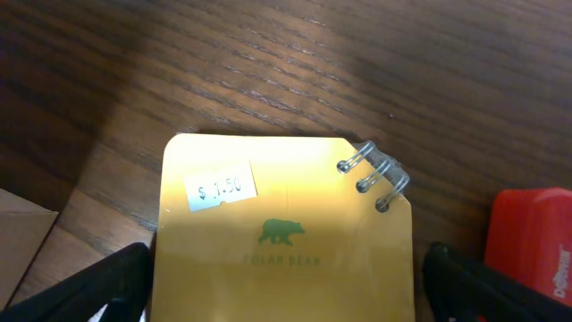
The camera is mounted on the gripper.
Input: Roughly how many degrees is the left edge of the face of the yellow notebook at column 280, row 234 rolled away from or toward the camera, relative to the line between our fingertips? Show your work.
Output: Normal (right, down, forward): [0.03, -0.17, -0.98]
Line between the fingertips: [1.00, 0.01, 0.00]
Result: 2 degrees toward
